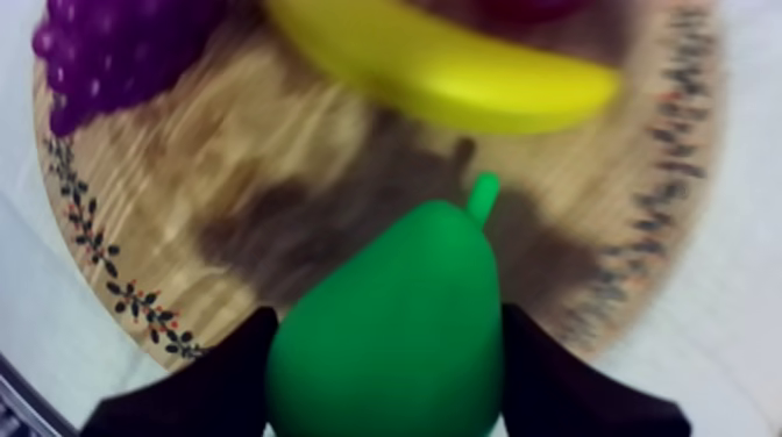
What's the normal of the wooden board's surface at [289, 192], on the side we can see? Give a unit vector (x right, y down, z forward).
x=-0.07, y=0.21, z=-0.97

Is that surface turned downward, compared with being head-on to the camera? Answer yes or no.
yes

